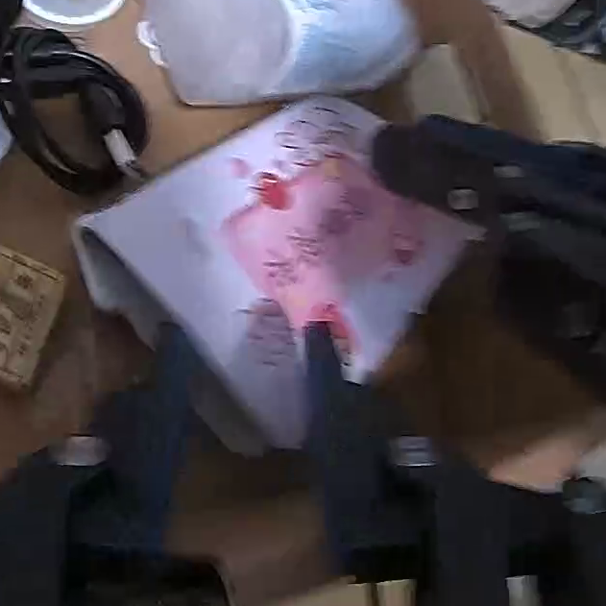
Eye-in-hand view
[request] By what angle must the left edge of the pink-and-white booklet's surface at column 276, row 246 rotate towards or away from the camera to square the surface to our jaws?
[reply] Turn it 18° away from the camera
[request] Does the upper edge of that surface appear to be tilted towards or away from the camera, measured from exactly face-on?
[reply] Away from the camera
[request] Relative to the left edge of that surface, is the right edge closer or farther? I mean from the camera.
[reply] Farther
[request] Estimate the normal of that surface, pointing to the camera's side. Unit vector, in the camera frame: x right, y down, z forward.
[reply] [0.41, -0.44, -0.80]
